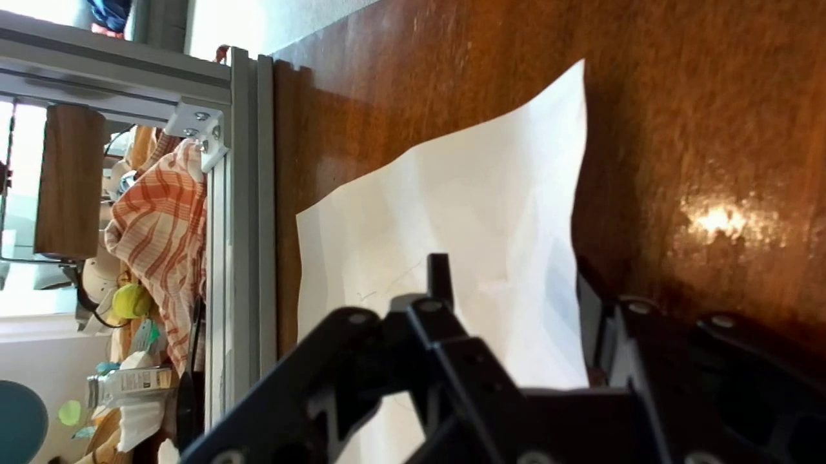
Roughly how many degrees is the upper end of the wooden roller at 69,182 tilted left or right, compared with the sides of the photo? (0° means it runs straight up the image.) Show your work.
Ends: upper 77,106; lower 62,259
Result: right by 5°
